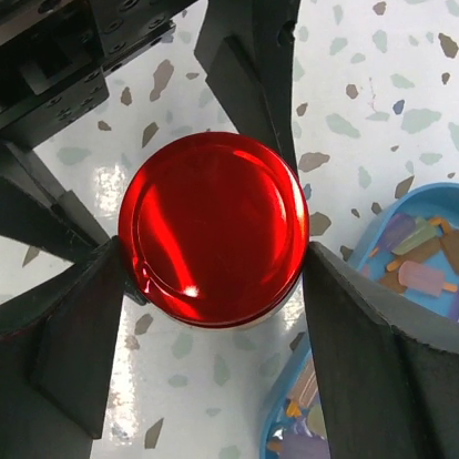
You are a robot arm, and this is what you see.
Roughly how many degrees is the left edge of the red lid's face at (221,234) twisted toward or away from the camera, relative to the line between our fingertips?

away from the camera by 4°

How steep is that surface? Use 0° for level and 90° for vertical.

3°

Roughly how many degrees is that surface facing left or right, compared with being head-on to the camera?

left by 4°

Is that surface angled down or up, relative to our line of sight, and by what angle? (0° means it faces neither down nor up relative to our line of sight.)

up by 10°

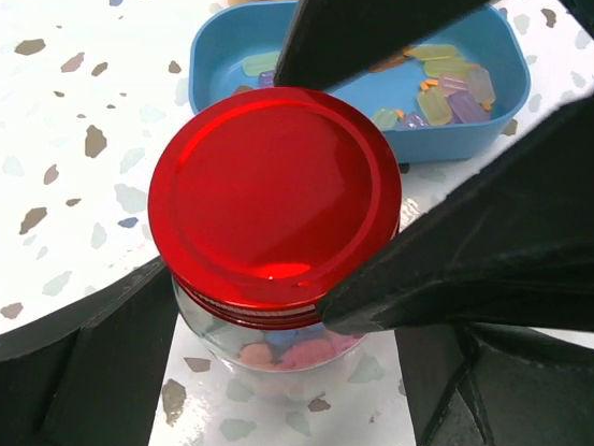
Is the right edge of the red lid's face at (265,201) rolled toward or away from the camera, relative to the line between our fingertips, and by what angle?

toward the camera by 2°

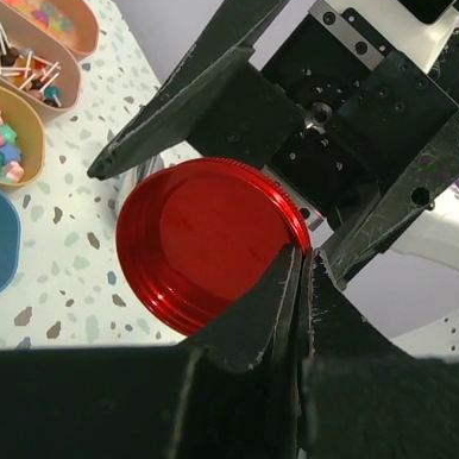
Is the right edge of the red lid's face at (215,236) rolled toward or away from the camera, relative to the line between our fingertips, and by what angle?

toward the camera by 15°

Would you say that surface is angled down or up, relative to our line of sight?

down

